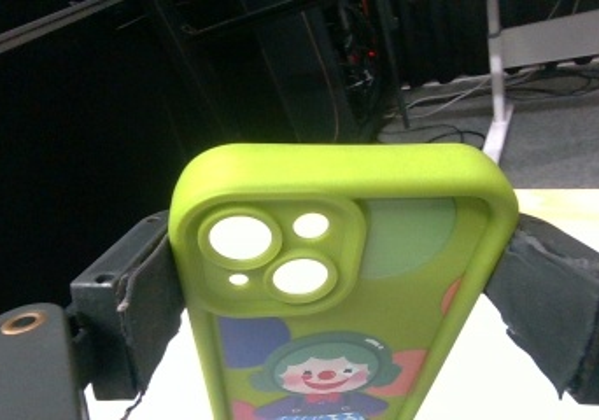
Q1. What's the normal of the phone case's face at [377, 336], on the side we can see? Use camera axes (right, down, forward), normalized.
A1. [0.07, 0.57, -0.82]

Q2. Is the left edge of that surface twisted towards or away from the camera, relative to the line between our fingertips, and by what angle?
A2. Towards by 4°.

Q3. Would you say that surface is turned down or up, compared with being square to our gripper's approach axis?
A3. Down.

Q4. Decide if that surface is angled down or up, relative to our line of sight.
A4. Down.

